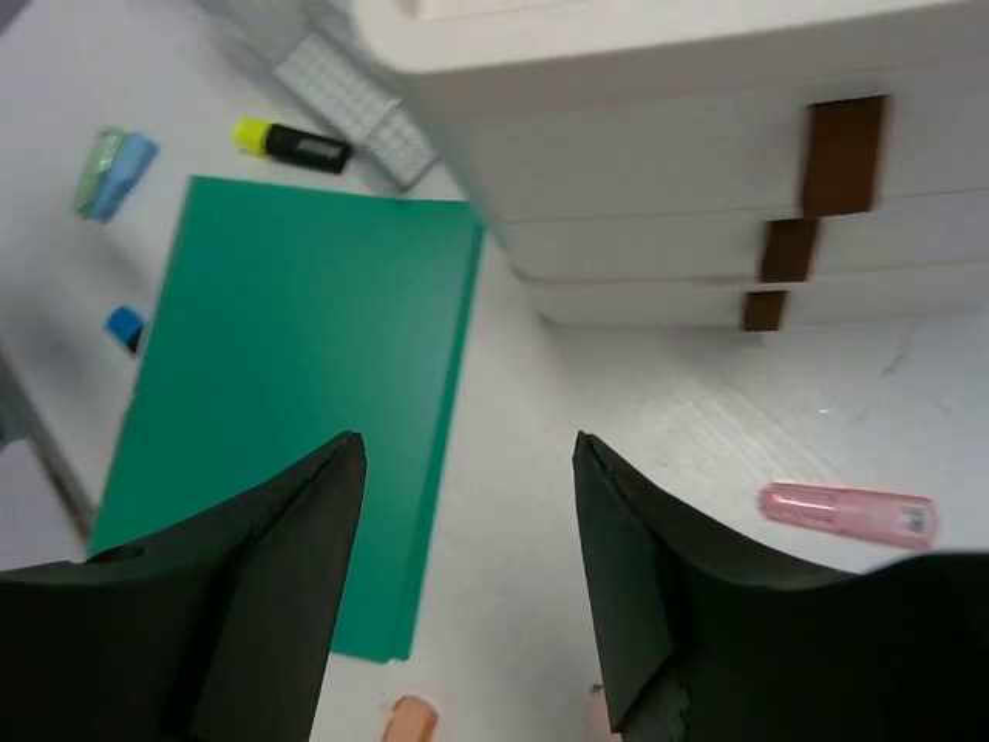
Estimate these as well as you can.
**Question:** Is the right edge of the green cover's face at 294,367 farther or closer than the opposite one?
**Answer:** closer

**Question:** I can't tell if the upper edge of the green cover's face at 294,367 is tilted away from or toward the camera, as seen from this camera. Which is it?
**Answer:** away

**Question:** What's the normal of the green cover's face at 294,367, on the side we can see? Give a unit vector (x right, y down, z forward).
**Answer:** (-0.14, -0.20, -0.97)

